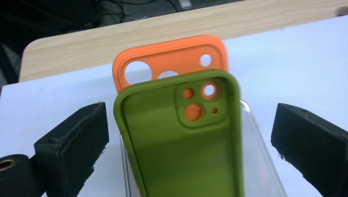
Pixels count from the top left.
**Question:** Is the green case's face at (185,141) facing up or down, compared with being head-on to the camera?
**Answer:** down

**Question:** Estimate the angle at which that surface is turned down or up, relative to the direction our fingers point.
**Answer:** up by 2 degrees

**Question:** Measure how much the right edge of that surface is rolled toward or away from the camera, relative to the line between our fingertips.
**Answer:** away by 6 degrees

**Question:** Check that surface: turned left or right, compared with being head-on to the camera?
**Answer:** right

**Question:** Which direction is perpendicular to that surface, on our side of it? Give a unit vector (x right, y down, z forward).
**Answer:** [0.10, 0.26, -0.96]

